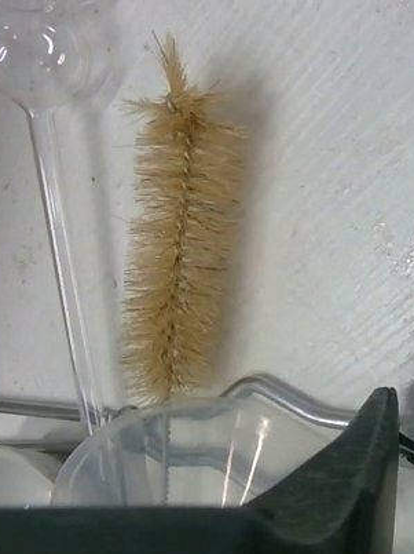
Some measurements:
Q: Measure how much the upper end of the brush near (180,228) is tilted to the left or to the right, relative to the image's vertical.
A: to the right by 3 degrees
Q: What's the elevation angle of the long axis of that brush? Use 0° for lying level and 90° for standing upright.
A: 3 degrees
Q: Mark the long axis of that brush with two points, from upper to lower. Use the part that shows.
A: (190,41) and (172,403)
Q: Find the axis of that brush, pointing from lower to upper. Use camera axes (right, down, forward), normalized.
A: x=0.06, y=-1.00, z=-0.07
